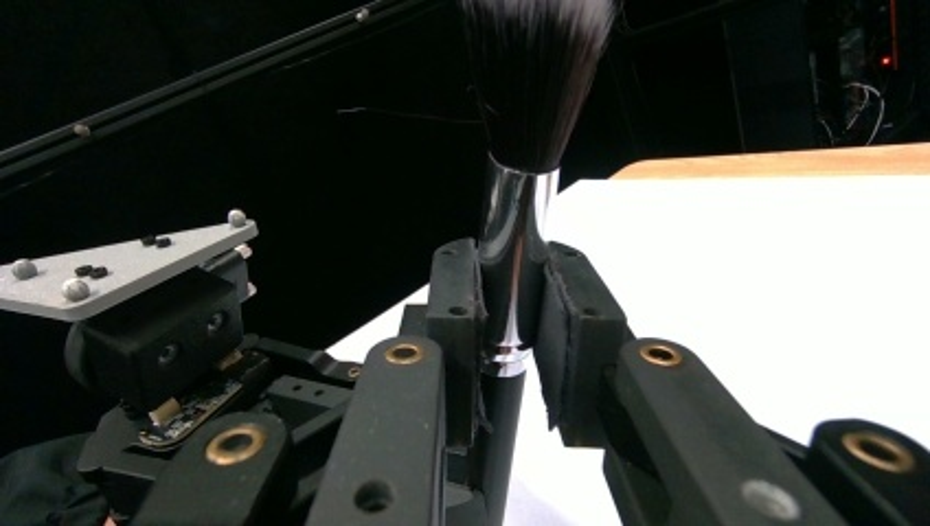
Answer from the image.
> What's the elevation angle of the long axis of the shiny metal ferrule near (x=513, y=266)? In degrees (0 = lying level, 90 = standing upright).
64°
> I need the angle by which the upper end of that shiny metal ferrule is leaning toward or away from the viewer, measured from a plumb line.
1° toward the viewer
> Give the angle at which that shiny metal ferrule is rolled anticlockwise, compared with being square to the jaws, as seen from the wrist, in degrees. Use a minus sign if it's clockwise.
-1
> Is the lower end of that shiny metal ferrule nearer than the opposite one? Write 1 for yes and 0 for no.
0
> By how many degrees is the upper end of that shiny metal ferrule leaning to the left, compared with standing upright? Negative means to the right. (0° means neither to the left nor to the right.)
-26
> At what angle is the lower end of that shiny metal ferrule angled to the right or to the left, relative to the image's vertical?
4° to the left
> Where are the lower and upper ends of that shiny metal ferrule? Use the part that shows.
(x=505, y=375) and (x=521, y=158)
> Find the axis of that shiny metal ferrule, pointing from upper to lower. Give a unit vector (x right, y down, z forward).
[-0.03, 0.93, 0.37]
